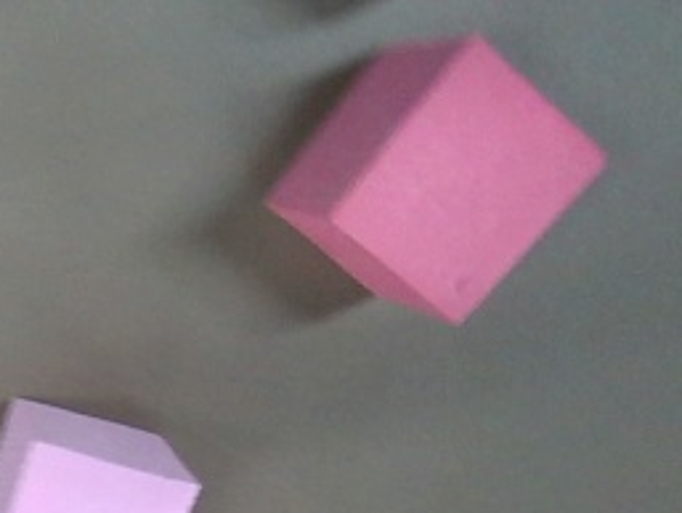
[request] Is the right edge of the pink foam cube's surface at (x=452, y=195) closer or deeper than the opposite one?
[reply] Deeper.
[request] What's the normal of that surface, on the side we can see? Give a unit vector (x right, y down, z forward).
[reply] [0.37, 0.17, -0.91]
